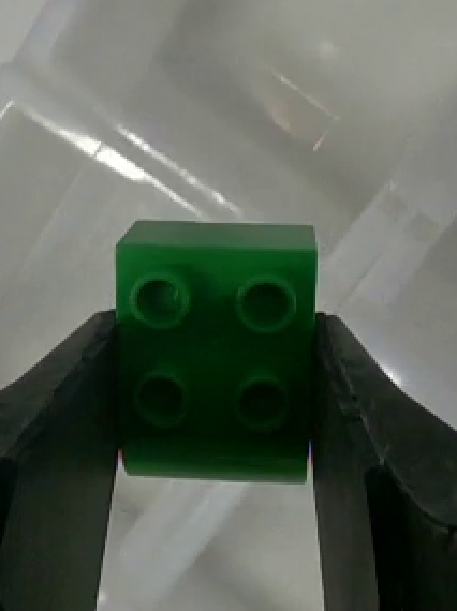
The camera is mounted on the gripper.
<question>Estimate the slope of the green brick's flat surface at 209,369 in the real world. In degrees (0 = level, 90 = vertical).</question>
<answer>11°</answer>
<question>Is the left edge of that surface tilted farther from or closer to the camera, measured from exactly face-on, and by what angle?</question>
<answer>farther from the camera by 6°</answer>
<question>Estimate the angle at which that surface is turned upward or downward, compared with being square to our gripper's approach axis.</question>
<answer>upward by 41°</answer>
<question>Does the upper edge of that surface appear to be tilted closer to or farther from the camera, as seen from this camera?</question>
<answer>closer to the camera</answer>
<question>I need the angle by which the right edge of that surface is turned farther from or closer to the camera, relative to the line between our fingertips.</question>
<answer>closer to the camera by 3°</answer>
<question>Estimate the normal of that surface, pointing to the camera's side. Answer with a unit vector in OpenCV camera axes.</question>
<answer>[-0.08, 0.24, -0.97]</answer>
